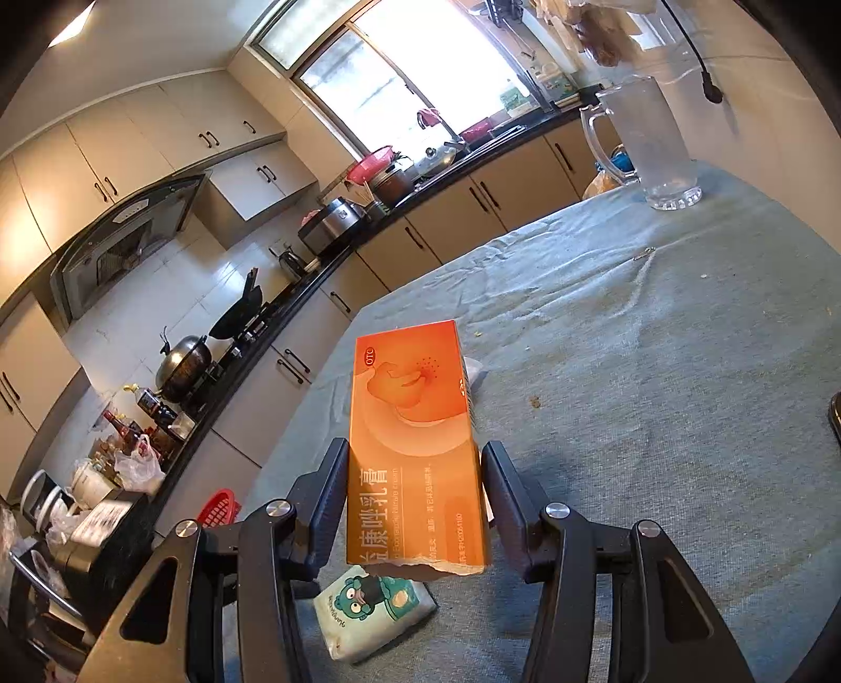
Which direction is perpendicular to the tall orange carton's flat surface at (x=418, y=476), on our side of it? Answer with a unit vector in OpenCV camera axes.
(-0.12, -0.59, -0.80)
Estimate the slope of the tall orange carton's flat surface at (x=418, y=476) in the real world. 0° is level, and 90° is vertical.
35 degrees
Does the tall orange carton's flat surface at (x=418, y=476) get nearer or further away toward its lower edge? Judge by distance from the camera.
nearer
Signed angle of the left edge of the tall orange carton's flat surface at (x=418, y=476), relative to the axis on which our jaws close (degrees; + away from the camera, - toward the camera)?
8
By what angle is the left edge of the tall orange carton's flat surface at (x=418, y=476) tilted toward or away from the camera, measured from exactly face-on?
away by 7 degrees
